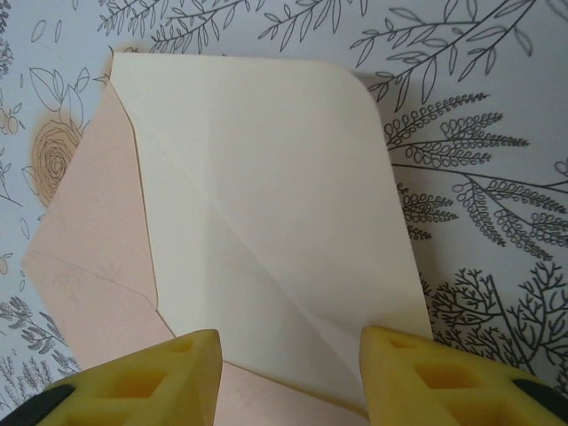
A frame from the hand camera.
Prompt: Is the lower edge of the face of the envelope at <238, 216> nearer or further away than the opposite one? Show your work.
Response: Normal (right, down, forward): [-0.46, 0.15, -0.88]
Result: Further away.

